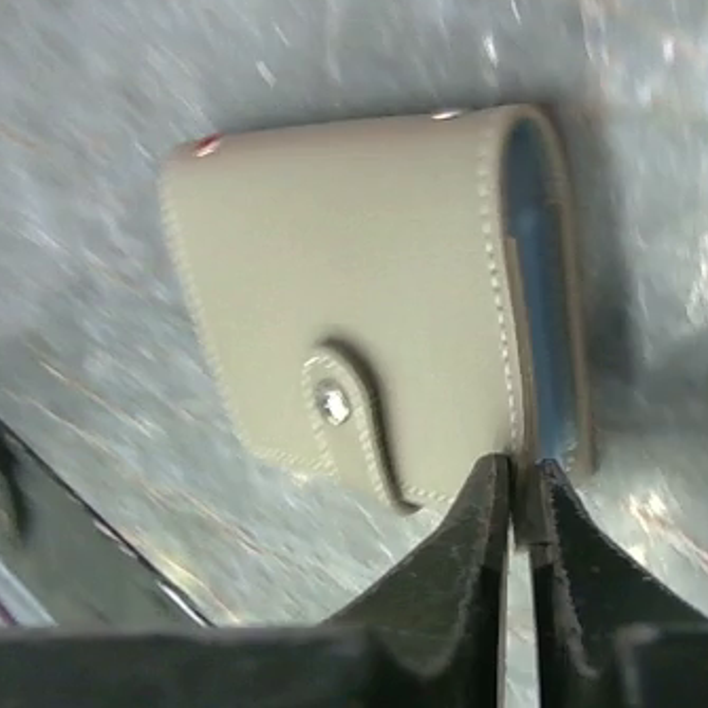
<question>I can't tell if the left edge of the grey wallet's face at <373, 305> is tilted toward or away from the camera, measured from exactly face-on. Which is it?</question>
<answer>Away from the camera</answer>
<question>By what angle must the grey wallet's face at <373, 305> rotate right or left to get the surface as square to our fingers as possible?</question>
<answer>Turn it right by 40°</answer>
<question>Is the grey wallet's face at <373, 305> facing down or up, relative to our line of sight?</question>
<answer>Down</answer>
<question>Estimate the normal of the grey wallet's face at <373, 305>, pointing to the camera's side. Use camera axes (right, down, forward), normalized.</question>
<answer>x=-0.73, y=0.33, z=-0.60</answer>
